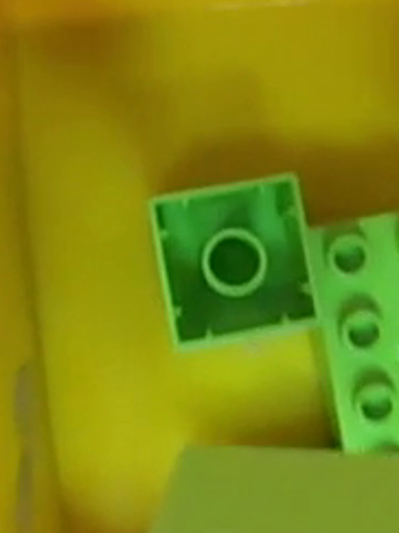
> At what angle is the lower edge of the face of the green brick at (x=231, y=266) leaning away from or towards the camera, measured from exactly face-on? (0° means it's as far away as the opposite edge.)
2° away.
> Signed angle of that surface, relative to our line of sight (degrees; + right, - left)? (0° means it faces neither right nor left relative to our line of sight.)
2
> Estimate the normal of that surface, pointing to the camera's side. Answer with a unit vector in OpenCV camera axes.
[0.00, 0.04, -1.00]
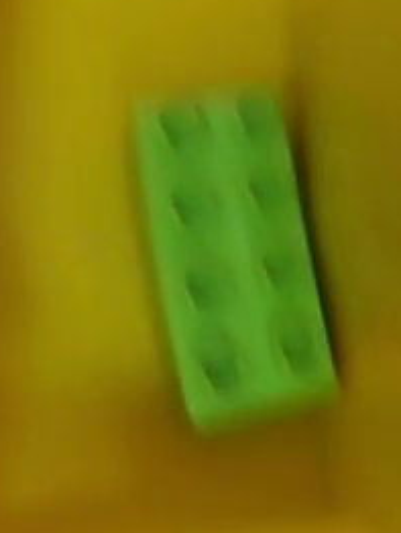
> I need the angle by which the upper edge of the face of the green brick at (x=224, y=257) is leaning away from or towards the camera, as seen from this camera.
12° away.
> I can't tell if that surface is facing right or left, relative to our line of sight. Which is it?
Right.
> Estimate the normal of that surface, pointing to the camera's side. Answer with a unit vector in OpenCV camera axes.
[0.14, -0.19, -0.97]
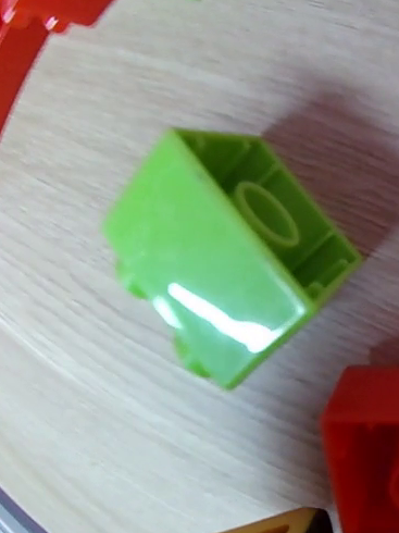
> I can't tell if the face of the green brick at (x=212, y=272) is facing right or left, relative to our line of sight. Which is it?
Left.
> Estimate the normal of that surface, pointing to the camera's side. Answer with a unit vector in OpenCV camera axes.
[-0.50, 0.19, -0.84]
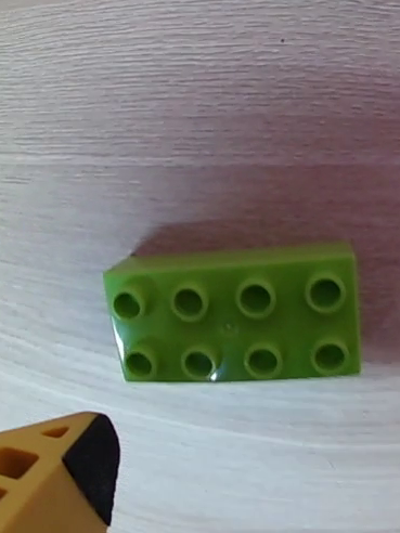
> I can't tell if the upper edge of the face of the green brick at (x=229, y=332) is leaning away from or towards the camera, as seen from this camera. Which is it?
Towards.
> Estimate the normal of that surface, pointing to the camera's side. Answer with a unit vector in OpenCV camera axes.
[-0.24, 0.25, -0.94]
